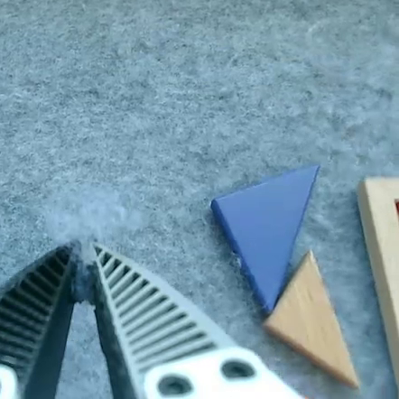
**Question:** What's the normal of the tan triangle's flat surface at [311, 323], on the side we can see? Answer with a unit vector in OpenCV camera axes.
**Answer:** (0.11, -0.39, -0.91)

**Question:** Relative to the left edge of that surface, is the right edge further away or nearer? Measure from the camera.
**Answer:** Further away.

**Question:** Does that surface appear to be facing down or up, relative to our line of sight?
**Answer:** Up.

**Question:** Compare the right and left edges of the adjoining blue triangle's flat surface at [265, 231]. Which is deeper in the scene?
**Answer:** Right.

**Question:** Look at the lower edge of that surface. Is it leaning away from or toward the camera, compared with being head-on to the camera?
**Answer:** Toward.

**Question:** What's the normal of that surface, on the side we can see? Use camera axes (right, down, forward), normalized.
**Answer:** (0.17, -0.37, -0.91)

